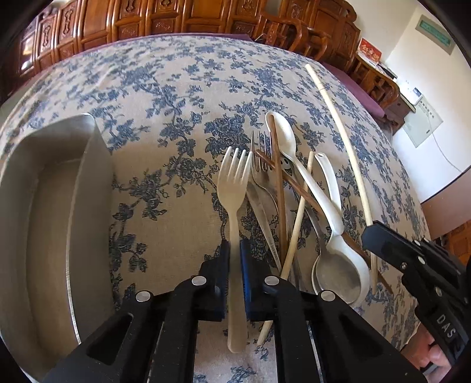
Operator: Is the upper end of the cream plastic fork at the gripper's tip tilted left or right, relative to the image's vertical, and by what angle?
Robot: 2° left.
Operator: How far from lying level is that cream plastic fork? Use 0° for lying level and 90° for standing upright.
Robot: 2°.
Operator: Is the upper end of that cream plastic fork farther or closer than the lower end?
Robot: Farther.
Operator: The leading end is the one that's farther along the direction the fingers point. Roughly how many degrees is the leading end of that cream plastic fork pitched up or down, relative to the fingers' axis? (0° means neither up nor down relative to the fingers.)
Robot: 47° up.
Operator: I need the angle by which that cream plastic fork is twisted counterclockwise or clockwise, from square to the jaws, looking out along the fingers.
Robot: 3° counterclockwise.
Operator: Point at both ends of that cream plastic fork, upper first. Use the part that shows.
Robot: (231, 146) and (238, 352)
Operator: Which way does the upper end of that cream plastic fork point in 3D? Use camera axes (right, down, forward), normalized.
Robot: x=-0.04, y=-0.86, z=0.50
